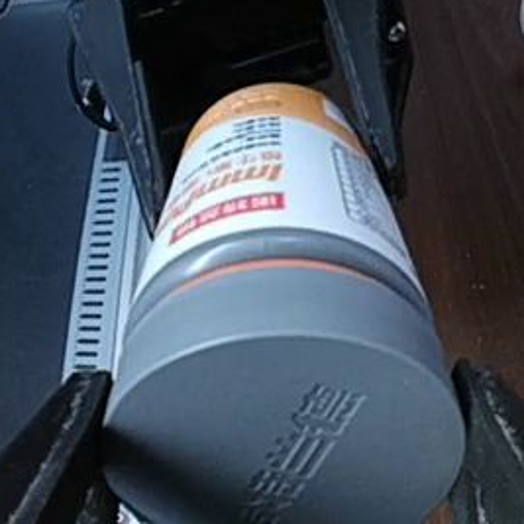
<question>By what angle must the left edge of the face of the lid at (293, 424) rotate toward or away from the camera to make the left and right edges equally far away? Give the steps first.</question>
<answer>Normal (right, down, forward): [0.02, 0.47, -0.88]
Result: turn it away from the camera by 5°</answer>
